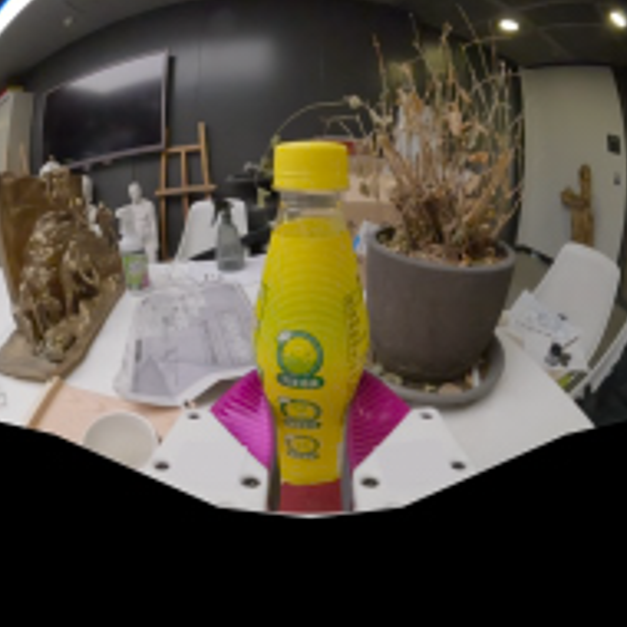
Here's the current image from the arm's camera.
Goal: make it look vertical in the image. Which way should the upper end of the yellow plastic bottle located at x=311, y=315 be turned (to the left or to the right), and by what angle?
Turn it to the left by 1 degree
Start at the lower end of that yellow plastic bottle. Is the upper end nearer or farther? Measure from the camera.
Nearer
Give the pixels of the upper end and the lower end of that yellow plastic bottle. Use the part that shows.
x=313, y=143 and x=308, y=484
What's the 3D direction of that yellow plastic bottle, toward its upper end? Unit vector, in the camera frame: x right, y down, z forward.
x=0.02, y=-0.94, z=-0.34
